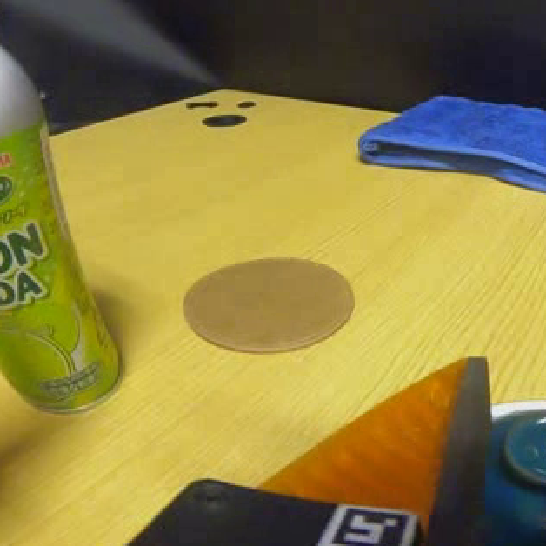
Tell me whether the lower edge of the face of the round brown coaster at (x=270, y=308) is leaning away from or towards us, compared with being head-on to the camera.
Towards

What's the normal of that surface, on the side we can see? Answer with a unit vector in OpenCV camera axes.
[-0.07, -0.85, -0.52]

